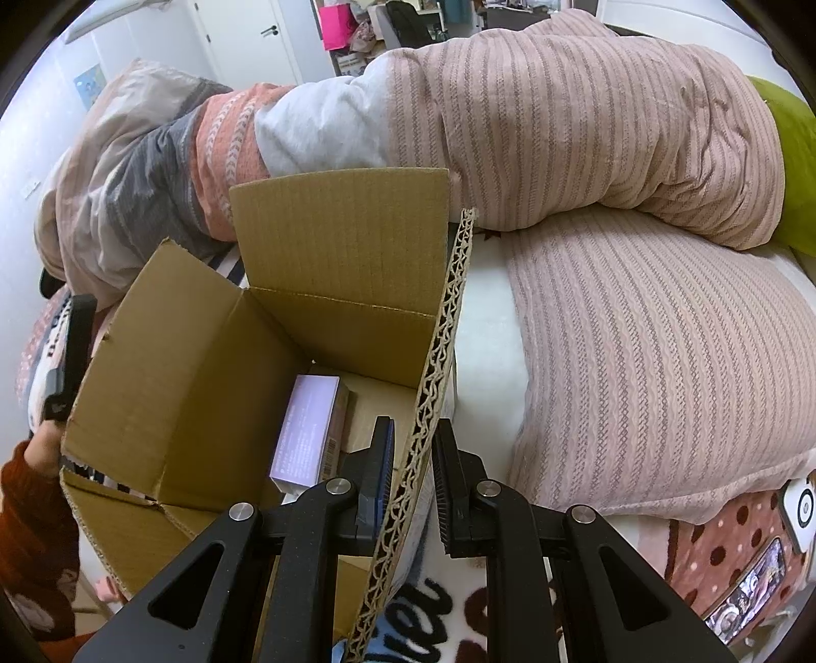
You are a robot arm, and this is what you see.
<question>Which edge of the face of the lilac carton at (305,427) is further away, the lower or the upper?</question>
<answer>The upper edge.</answer>
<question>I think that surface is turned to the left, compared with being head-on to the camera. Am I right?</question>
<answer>Yes.</answer>
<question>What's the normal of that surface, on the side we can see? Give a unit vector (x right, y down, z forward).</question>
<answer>[-0.14, -0.53, -0.84]</answer>
